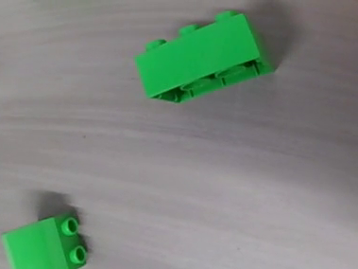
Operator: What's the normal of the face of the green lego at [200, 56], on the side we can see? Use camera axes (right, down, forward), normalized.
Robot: x=-0.40, y=0.00, z=-0.92
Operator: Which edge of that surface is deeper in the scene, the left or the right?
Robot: left
